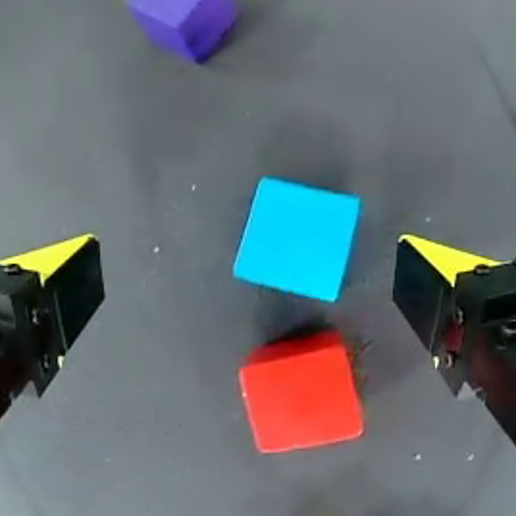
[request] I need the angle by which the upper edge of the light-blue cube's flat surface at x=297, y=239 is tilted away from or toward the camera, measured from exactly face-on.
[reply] 4° away
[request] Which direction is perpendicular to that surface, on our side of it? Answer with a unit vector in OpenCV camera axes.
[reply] x=-0.15, y=-0.03, z=-0.99
